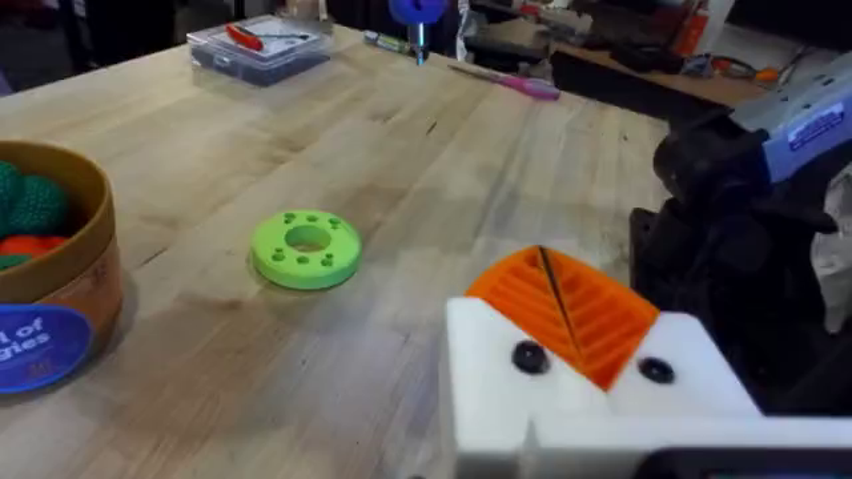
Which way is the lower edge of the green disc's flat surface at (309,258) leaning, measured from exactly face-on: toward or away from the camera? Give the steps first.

Normal (right, down, forward): (0.18, -0.78, -0.60)
Result: toward the camera

